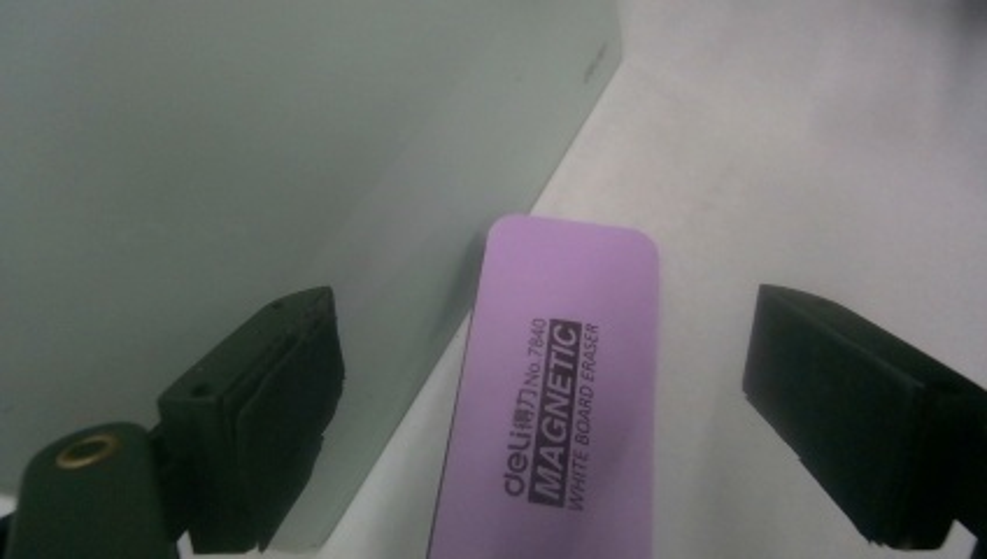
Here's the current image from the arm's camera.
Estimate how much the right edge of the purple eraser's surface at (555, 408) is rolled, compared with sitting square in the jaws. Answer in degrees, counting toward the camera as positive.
-1
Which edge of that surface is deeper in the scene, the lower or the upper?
Upper
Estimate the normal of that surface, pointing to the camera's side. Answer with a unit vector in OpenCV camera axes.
x=0.02, y=-0.42, z=-0.91
